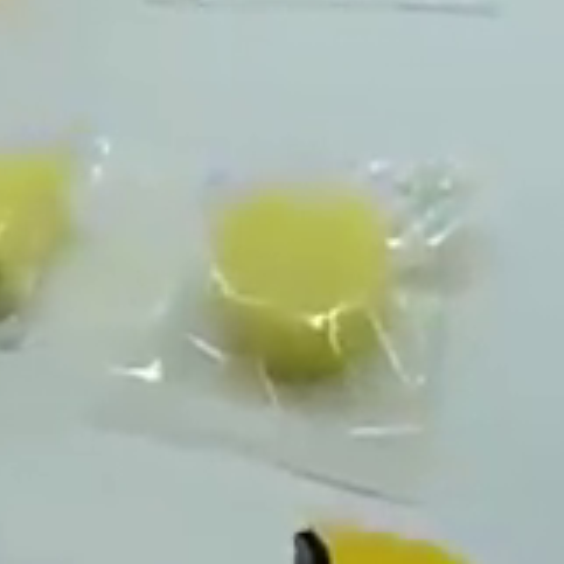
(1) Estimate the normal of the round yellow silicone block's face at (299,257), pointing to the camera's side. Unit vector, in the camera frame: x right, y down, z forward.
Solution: [-0.09, -0.64, -0.76]
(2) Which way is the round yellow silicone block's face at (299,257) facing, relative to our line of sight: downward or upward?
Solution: Up.
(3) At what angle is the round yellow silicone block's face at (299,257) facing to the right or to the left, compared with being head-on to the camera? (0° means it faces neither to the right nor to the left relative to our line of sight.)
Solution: Left by 6°.
